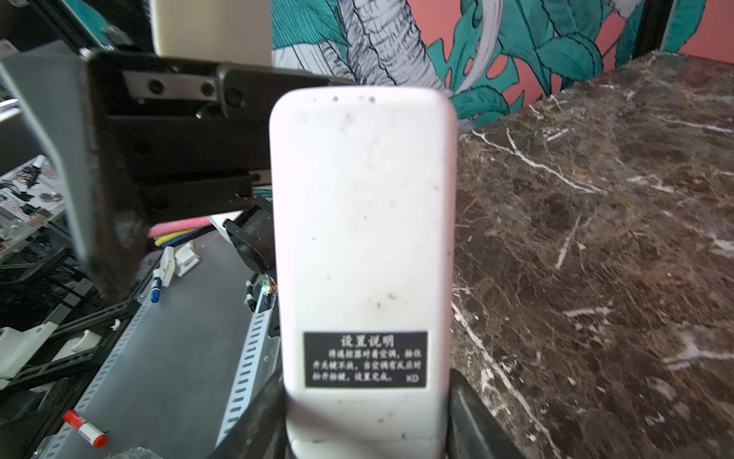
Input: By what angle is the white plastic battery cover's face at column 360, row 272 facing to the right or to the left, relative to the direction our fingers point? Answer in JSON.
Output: {"direction": "left", "degrees": 2}
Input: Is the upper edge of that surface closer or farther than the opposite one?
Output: closer
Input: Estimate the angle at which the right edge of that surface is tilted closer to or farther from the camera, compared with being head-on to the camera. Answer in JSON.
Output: {"direction": "closer", "degrees": 2}
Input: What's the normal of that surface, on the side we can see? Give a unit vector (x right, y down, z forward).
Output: (-0.01, 0.11, -0.99)
